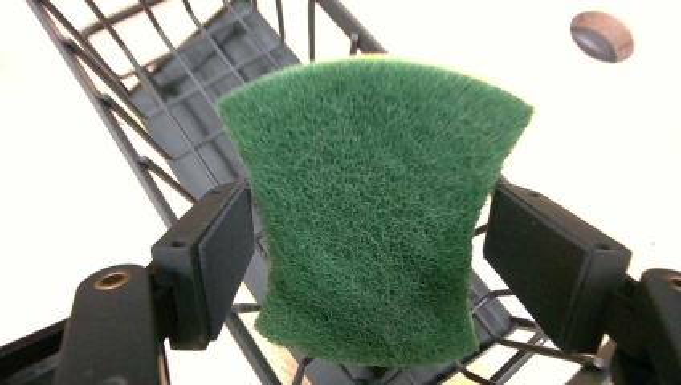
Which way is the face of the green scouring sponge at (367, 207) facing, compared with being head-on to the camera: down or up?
down
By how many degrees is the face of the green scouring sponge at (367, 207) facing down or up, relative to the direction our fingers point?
down by 7°
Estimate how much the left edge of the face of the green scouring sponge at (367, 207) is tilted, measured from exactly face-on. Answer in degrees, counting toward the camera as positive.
-1
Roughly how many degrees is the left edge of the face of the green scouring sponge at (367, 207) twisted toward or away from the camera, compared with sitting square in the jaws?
away by 5°
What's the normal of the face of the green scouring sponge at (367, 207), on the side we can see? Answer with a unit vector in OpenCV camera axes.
x=-0.08, y=0.41, z=-0.91
